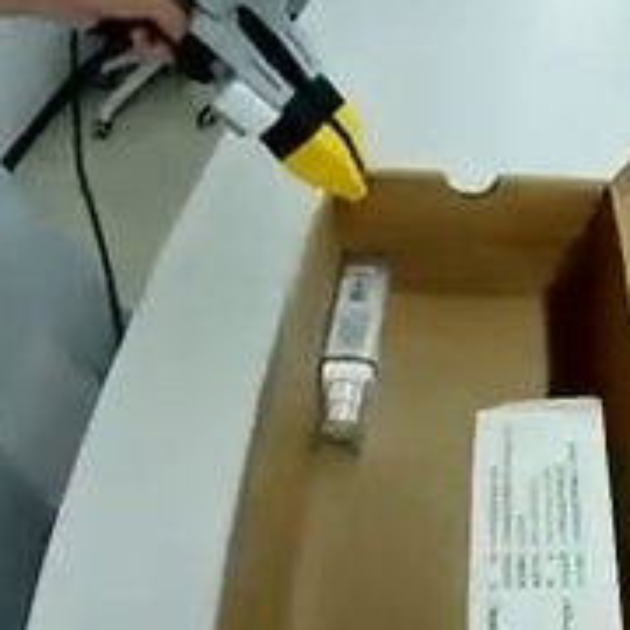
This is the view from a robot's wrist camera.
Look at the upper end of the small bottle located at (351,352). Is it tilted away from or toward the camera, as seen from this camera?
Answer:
Away
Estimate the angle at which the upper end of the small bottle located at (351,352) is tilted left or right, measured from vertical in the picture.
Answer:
Right by 10°
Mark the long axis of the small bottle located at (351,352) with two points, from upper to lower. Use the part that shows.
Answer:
(368,260) and (335,444)
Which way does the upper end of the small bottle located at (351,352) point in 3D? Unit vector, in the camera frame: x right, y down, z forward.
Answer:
x=0.18, y=-0.78, z=0.60
